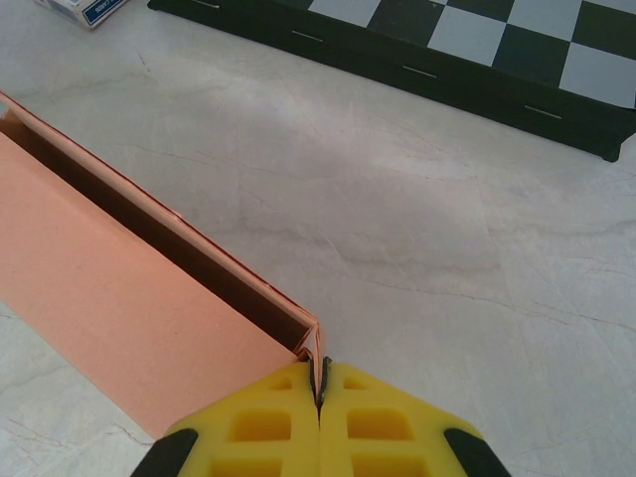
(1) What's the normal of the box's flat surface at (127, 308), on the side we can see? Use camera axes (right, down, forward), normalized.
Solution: [-0.07, -0.28, -0.96]
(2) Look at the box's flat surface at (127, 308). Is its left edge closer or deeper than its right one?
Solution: deeper
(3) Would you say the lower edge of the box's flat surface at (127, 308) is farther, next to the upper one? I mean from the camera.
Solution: no
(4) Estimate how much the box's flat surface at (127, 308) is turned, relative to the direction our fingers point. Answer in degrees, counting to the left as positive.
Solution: 5
